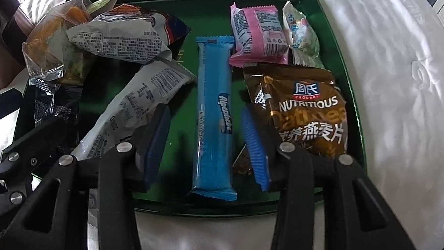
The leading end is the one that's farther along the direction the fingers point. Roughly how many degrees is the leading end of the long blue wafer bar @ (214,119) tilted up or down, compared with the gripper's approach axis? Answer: Up by 42°
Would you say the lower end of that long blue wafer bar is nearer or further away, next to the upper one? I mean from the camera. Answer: Nearer
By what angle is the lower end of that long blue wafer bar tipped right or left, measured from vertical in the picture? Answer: Left by 1°
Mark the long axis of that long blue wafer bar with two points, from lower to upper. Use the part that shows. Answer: (212,201) and (216,35)
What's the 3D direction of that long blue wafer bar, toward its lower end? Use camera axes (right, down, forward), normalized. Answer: [-0.01, 0.97, -0.23]
